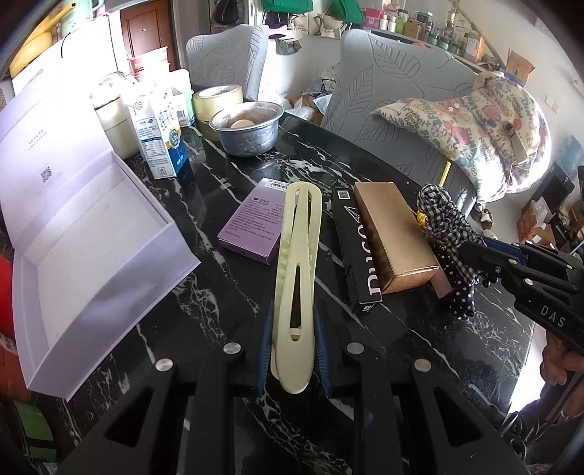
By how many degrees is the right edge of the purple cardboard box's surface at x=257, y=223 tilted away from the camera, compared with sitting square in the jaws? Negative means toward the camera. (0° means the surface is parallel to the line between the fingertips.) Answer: 1
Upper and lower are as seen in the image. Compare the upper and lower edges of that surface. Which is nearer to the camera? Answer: lower
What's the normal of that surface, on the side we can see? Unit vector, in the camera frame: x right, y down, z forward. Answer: (0.04, -0.58, -0.81)
